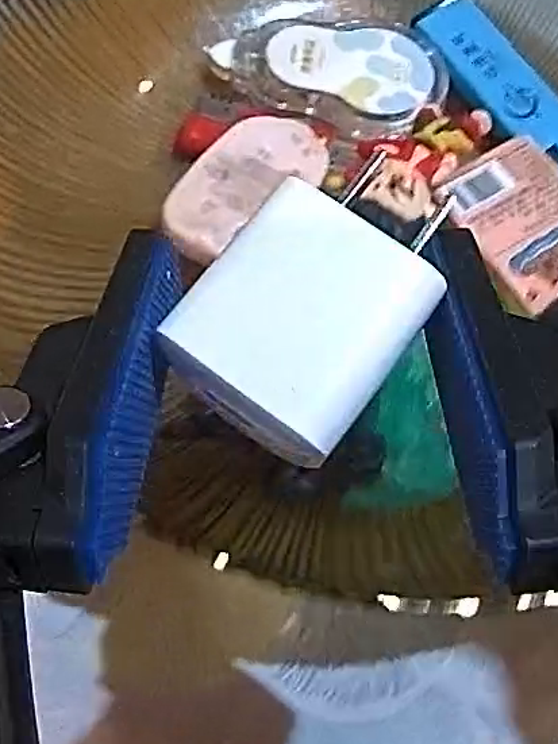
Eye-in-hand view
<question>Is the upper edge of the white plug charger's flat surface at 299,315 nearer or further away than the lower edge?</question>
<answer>further away</answer>
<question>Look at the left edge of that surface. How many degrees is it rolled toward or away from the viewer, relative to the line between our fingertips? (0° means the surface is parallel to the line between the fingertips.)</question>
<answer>1° away</answer>
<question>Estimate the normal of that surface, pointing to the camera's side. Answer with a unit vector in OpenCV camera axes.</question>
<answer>[-0.02, -0.23, -0.97]</answer>
